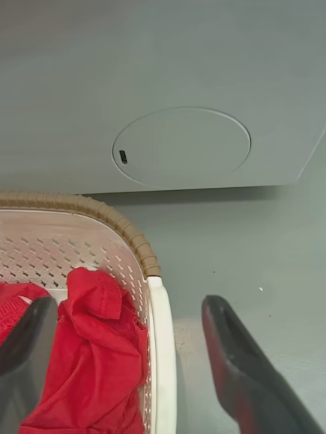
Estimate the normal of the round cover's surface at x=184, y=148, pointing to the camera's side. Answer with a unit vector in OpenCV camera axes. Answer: x=0.00, y=0.84, z=-0.55
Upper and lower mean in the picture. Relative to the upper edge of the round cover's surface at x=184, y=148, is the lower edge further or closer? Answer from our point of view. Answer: Further
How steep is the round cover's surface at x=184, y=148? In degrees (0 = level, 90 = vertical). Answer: 89°
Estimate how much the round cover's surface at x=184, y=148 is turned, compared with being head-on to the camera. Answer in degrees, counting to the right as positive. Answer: 3
